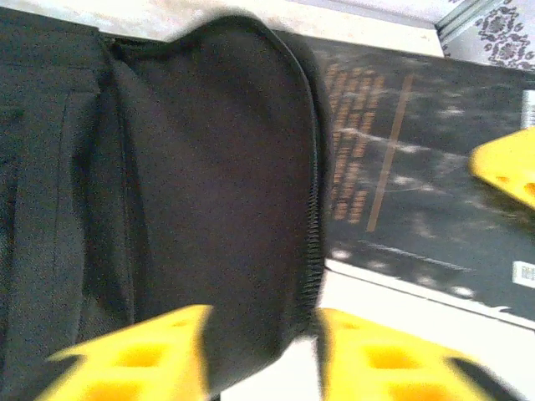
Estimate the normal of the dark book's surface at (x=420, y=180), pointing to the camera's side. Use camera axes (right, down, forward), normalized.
x=-0.10, y=-0.36, z=-0.93
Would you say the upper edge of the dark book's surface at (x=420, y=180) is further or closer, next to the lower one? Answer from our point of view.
further
